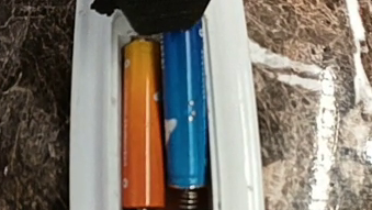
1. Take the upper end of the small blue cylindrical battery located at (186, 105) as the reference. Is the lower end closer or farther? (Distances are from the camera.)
Closer
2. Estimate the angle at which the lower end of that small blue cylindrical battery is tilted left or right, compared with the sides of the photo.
Right by 2 degrees
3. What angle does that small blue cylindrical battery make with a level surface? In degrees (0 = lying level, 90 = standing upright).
5 degrees
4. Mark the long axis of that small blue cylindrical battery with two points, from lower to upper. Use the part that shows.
(188, 188) and (183, 22)
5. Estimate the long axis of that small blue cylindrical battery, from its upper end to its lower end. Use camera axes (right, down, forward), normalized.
[0.03, 0.98, -0.22]
